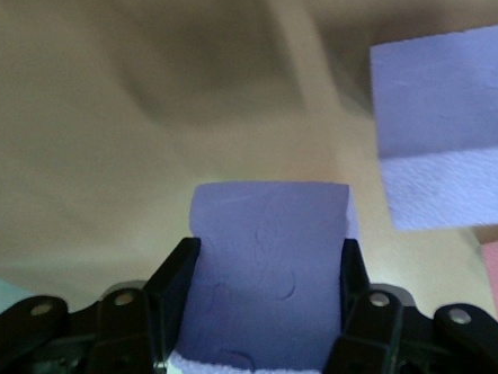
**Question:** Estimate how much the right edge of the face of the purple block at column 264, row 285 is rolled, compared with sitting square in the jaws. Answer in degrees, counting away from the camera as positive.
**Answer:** -10

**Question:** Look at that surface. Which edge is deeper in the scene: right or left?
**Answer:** left

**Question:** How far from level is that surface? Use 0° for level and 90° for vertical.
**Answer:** 90 degrees

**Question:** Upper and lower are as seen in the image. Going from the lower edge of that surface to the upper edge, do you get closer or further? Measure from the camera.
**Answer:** further

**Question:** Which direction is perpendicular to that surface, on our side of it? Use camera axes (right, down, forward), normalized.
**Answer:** [-0.26, -0.52, -0.81]

